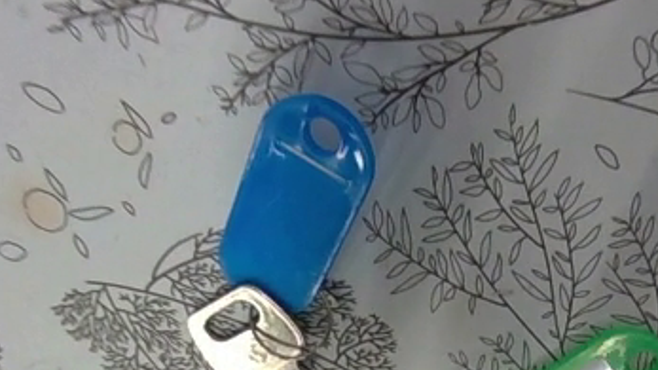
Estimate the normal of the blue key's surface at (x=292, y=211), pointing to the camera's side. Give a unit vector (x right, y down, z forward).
x=-0.34, y=0.31, z=-0.89
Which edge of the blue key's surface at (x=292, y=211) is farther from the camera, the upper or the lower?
The lower edge
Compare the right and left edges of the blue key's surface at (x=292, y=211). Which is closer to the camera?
The right edge
